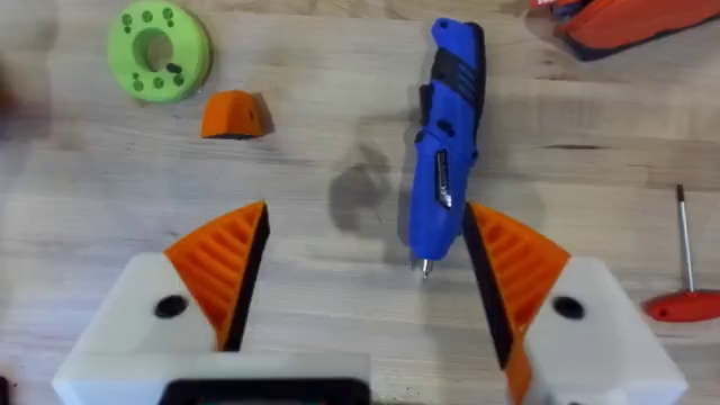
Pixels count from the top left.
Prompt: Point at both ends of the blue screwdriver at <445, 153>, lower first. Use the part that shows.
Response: <425, 277> and <466, 19>

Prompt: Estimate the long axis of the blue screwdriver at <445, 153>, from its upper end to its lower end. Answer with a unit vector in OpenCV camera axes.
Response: (-0.14, 0.98, 0.10)

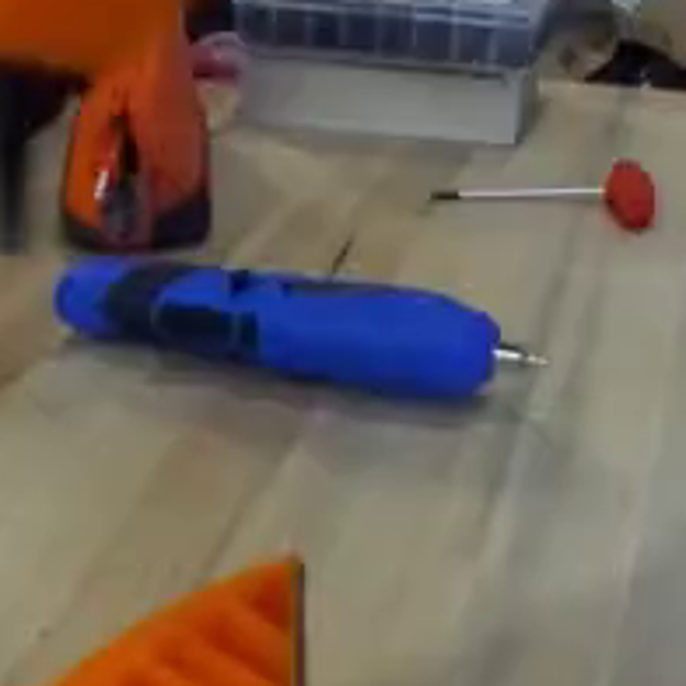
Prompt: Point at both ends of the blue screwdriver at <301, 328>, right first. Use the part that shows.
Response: <542, 369> and <57, 287>

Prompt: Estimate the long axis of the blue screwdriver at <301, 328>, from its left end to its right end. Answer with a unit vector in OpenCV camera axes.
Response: (0.94, 0.16, -0.31)

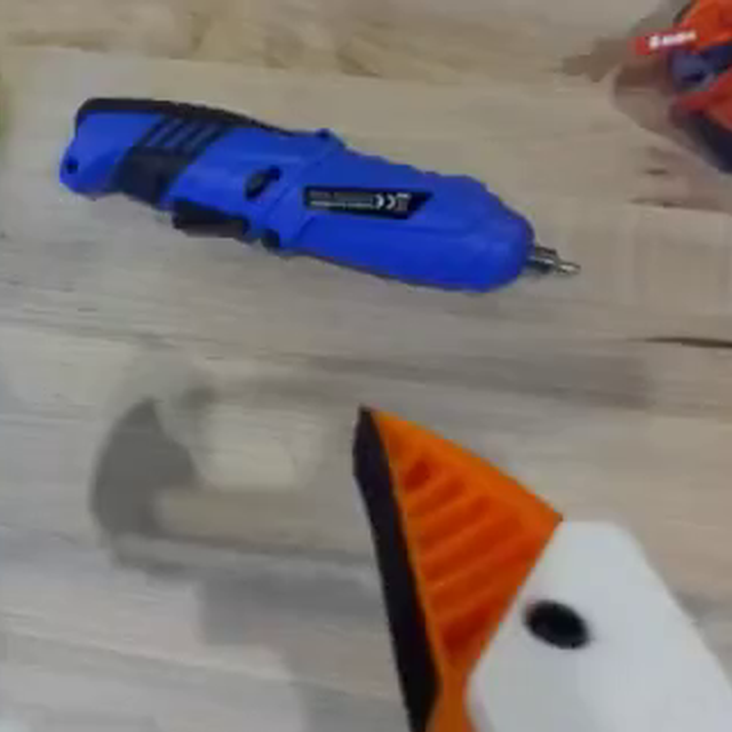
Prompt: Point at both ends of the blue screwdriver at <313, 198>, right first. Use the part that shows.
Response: <576, 273> and <69, 128>

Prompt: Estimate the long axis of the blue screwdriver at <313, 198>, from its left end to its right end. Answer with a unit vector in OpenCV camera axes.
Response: (0.95, 0.31, 0.10)

